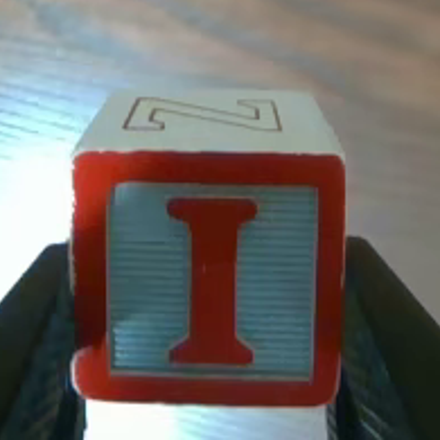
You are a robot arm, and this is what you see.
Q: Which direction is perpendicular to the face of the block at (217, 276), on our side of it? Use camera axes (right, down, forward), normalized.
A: [0.01, 0.33, -0.94]
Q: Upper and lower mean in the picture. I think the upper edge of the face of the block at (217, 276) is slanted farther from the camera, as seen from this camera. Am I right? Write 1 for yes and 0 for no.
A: 0
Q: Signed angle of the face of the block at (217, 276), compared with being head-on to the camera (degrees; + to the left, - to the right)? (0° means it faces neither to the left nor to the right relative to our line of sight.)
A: 0
